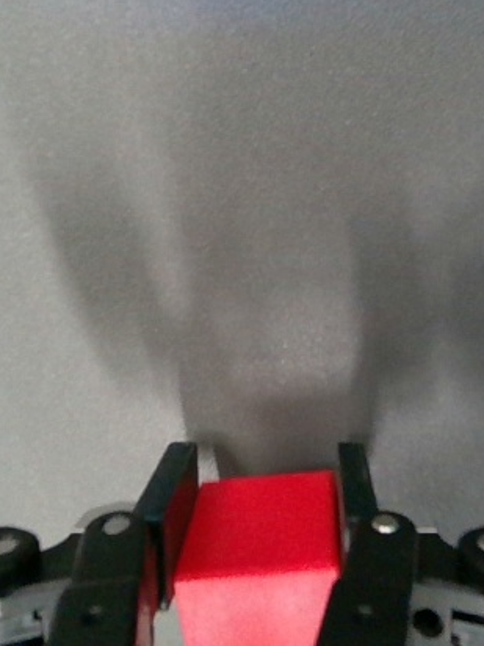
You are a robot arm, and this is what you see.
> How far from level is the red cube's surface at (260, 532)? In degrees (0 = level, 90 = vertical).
85°
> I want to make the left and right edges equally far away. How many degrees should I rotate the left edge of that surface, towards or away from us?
Turn it 8° towards us
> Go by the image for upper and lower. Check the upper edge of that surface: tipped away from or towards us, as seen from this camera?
Away
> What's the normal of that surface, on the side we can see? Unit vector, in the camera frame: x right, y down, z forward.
(-0.10, -0.91, -0.40)
